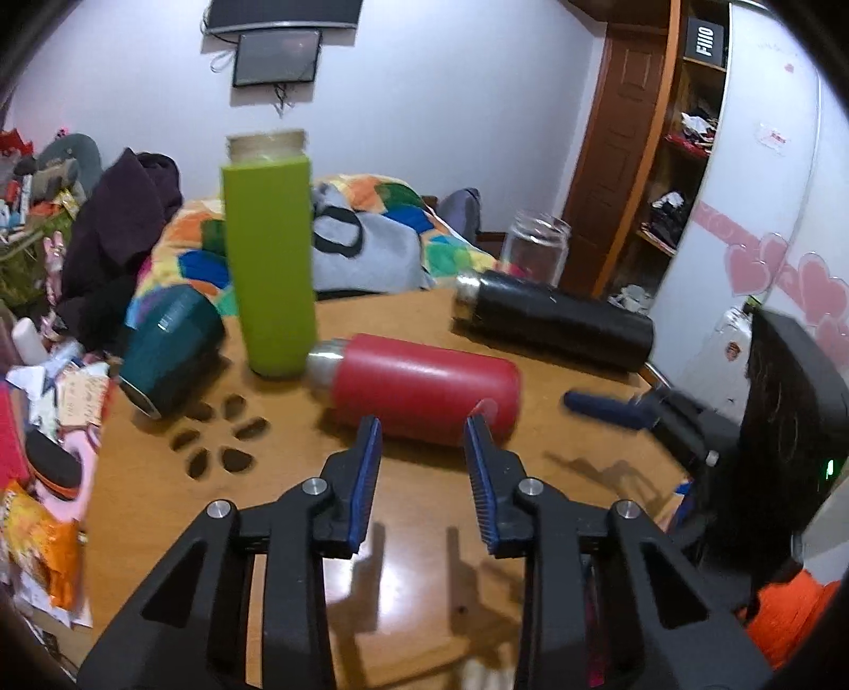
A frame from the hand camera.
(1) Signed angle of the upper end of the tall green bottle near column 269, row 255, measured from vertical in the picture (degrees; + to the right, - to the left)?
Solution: -6
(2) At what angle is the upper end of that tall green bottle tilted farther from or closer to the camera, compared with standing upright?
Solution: 2° farther
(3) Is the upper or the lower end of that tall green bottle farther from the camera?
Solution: lower
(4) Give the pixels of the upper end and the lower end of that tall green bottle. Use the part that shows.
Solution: column 263, row 132 and column 289, row 377
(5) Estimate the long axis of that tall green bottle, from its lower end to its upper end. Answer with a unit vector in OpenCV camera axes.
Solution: [0.09, -0.81, -0.58]
